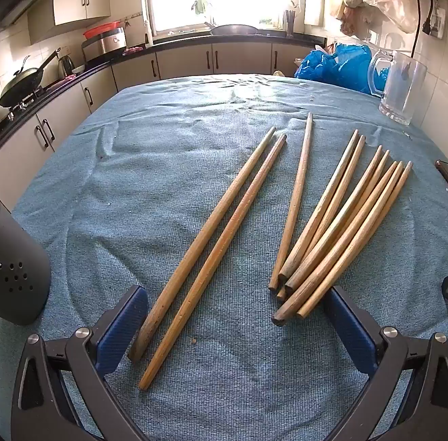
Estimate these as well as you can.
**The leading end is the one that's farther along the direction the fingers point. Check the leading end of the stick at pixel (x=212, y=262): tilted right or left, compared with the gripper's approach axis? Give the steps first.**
Ends: upper (x=284, y=134); lower (x=142, y=389)
Axis, lower to upper (right, down, forward): x=0.44, y=-0.73, z=0.52
Fingers: x=0.05, y=-0.23, z=0.97
Result: Right

